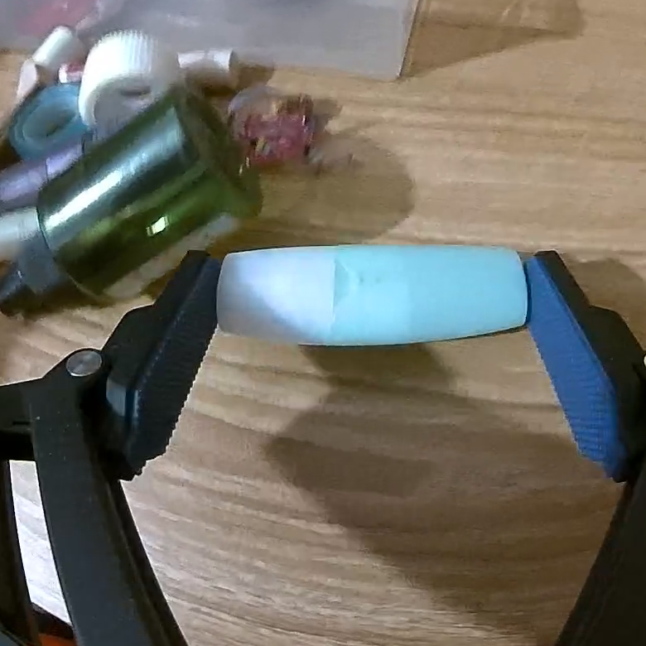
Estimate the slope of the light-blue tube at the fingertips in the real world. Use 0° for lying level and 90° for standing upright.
6°.
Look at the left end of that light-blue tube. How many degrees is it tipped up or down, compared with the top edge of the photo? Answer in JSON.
{"direction": "down", "degrees": 2}
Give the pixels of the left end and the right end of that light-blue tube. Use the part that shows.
(218,299) and (526,286)
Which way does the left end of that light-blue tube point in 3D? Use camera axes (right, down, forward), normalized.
x=-1.00, y=0.03, z=0.03
